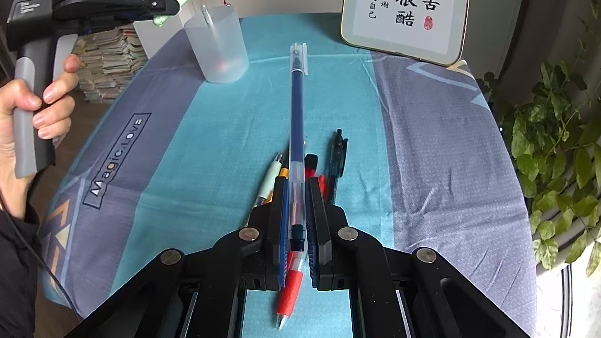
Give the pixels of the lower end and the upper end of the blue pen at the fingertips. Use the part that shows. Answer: <296, 251> and <297, 43>
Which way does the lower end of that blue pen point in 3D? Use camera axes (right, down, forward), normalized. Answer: (0.01, 0.88, -0.48)
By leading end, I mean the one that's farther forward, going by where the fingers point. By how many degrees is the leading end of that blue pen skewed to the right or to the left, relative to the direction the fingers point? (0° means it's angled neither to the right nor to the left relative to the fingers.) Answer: 0 degrees
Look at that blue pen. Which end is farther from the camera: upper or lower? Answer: Upper
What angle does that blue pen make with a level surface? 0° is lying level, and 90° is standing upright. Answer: 5 degrees
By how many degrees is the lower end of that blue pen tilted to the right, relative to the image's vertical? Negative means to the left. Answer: 0
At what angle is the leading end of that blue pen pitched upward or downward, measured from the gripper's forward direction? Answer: Up by 35 degrees
